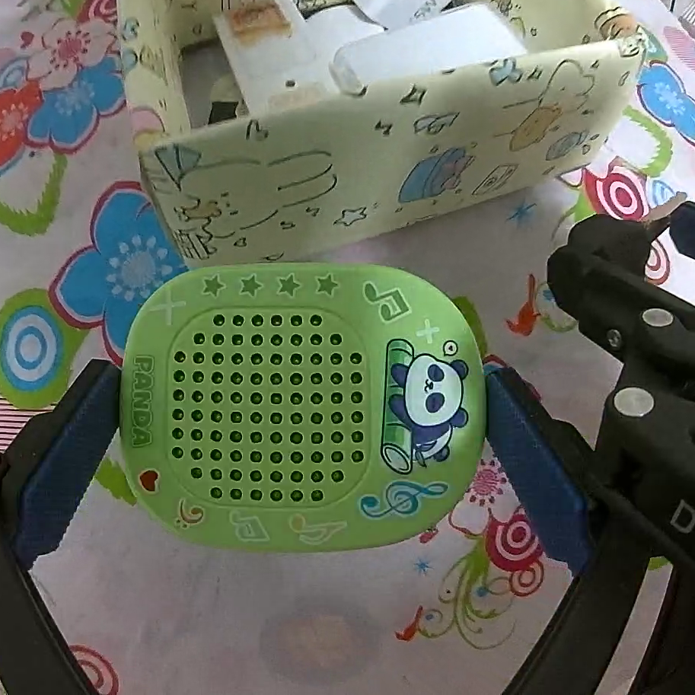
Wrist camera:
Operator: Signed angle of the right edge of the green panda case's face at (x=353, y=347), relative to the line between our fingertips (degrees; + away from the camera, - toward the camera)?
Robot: -2
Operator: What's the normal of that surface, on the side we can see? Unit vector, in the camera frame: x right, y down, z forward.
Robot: (0.08, -0.13, -0.99)
